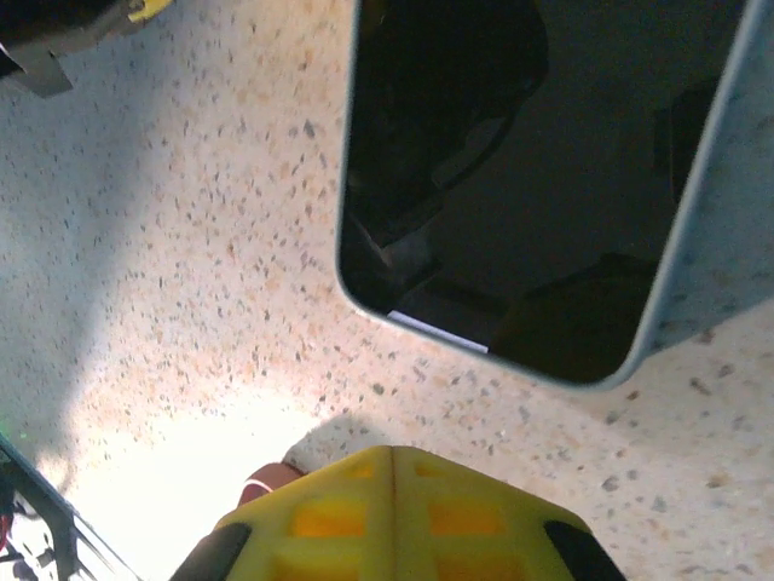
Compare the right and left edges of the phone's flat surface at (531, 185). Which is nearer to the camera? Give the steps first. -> Normal (right, down, forward): [-0.55, 0.22, -0.80]
Result: Right.
